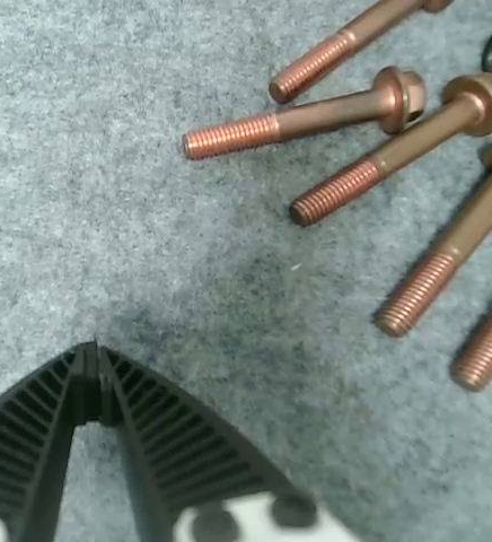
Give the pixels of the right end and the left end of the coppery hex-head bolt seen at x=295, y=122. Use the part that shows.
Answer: x=425, y=91 and x=183, y=148
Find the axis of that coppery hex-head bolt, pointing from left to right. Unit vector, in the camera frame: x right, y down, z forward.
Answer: (0.97, -0.22, 0.15)
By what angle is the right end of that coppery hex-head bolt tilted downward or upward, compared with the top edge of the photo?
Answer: 13° up
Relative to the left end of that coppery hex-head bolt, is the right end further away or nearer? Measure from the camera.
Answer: further away
